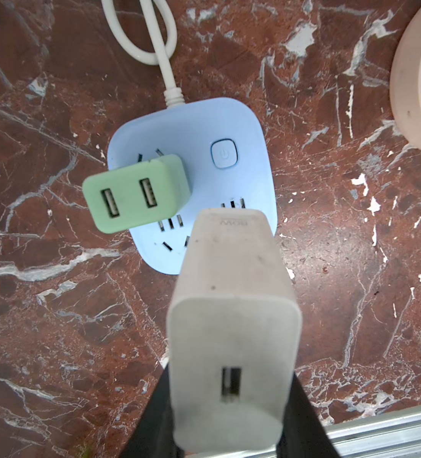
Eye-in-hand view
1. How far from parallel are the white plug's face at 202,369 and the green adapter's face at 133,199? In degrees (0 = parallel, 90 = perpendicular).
3 degrees
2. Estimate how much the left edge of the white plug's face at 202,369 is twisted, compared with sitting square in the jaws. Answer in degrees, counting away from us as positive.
-1
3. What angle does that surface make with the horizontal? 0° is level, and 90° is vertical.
3 degrees
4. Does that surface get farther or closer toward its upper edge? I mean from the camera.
closer
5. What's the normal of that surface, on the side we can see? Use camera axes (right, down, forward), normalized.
[-0.07, 0.36, -0.93]
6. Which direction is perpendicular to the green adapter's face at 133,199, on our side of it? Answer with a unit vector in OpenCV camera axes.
[-0.07, 0.31, -0.95]
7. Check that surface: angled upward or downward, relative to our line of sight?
down
